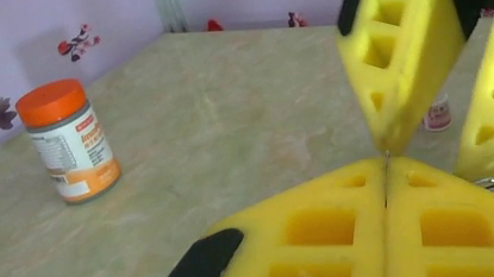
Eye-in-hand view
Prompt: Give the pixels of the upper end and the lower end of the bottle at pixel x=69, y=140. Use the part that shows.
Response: x=42, y=85 and x=96, y=195

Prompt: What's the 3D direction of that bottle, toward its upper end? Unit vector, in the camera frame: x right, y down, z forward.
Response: [-0.29, -0.81, -0.51]

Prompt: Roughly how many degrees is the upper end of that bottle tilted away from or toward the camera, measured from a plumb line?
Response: 1 degree away

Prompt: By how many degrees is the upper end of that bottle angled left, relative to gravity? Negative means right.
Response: 0

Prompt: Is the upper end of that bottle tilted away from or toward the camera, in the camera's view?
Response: toward

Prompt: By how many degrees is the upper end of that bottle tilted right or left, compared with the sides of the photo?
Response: 26 degrees left

